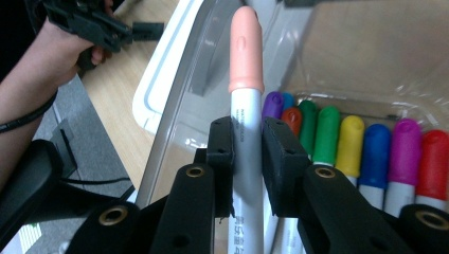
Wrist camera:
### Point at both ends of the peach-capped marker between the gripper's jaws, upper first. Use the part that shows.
245,6 and 249,253

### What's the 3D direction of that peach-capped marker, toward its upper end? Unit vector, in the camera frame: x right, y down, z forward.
(0.00, -0.98, 0.21)

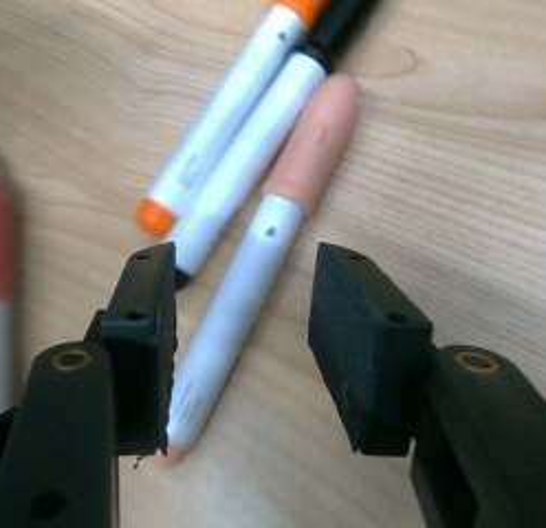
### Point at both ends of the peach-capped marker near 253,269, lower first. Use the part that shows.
160,456 and 348,76

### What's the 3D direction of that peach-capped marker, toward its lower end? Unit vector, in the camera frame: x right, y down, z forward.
(-0.43, 0.89, -0.11)

